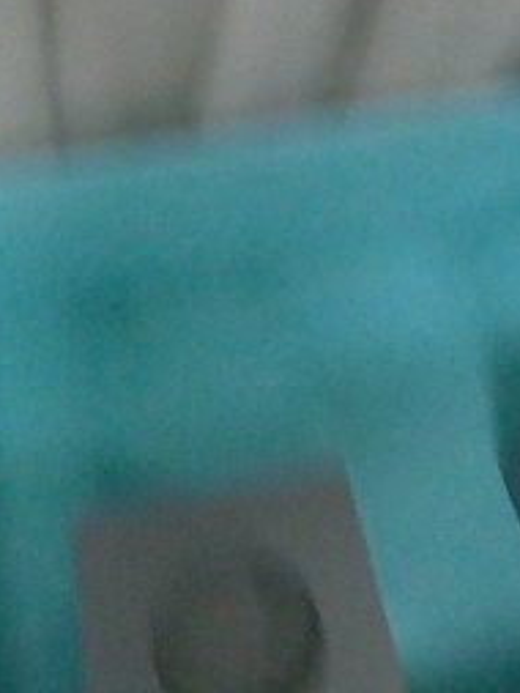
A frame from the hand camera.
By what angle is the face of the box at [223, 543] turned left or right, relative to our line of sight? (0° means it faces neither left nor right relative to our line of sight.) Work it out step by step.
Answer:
Normal (right, down, forward): [0.09, -0.46, -0.89]
Result: 4° right
